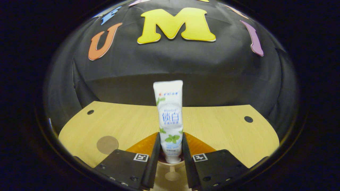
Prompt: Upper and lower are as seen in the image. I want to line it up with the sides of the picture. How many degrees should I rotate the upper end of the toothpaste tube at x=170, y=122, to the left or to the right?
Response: turn it 3 degrees to the right

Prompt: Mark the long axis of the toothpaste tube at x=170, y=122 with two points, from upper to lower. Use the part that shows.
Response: x=168, y=80 and x=173, y=163

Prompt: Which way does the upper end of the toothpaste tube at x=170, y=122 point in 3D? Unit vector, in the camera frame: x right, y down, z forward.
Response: x=-0.04, y=-1.00, z=0.03

